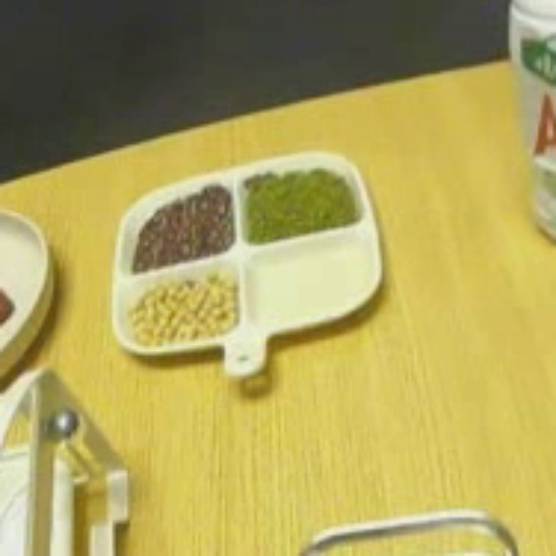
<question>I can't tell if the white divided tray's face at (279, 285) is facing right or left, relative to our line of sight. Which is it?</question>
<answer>left</answer>
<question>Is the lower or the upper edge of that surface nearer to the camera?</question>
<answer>lower</answer>
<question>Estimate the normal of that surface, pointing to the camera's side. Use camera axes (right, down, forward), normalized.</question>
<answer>(-0.27, -0.68, -0.68)</answer>
